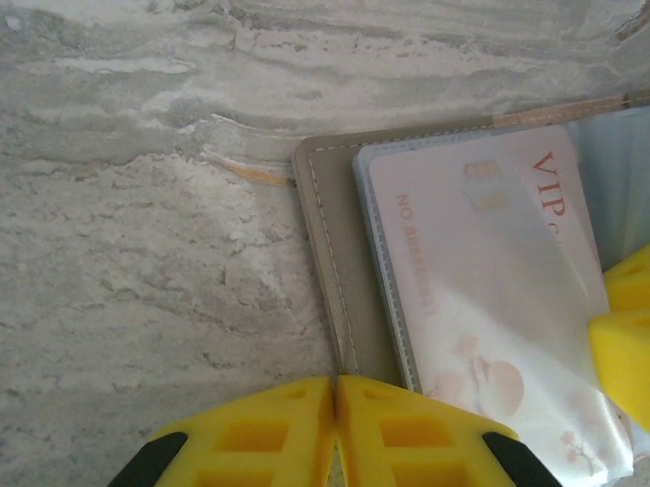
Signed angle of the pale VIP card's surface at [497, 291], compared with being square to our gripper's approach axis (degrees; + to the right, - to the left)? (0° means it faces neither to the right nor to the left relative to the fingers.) 16
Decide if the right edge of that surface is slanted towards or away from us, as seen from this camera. away
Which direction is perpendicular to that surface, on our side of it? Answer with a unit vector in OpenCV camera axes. x=0.22, y=-0.06, z=-0.97
